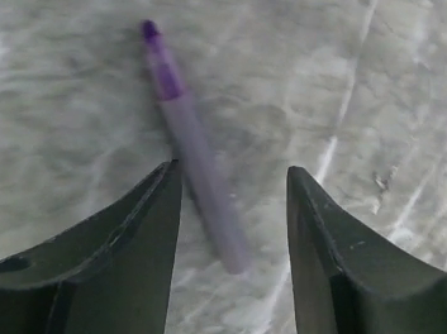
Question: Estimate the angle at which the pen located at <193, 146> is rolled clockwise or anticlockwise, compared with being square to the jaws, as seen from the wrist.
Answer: anticlockwise by 18 deg

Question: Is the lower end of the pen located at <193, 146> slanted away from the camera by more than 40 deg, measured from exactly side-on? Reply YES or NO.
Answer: NO

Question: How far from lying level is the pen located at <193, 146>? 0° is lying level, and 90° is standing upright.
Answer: 1 deg

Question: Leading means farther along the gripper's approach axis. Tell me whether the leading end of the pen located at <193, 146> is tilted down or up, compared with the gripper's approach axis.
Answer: up

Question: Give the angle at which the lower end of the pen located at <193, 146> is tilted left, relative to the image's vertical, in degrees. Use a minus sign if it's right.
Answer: -21

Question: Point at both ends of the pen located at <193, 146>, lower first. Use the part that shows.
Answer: <241, 272> and <145, 21>

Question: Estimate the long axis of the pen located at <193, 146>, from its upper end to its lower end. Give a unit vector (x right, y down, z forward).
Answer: (0.30, 0.83, 0.48)

